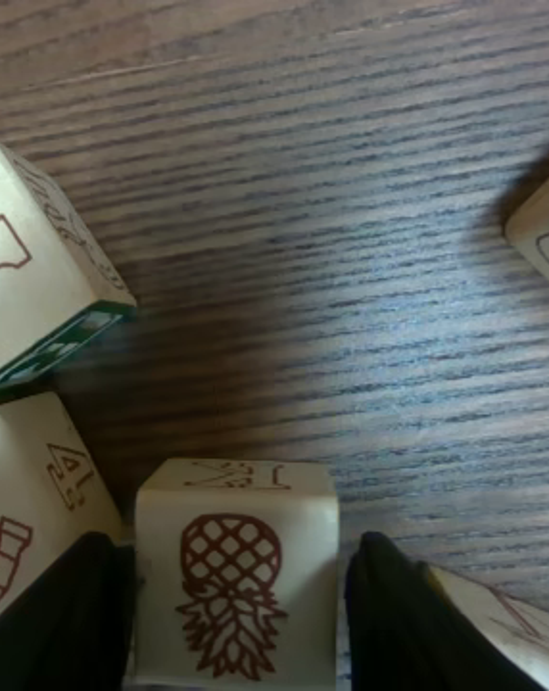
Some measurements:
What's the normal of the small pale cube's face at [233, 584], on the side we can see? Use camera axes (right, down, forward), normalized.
(-0.06, -0.02, -1.00)
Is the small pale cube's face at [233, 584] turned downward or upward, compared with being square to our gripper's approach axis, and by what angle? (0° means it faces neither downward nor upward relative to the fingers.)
27° up.
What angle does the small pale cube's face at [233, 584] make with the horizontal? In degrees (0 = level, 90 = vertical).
4°.
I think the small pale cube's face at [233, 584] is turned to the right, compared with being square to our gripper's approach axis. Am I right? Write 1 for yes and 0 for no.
0
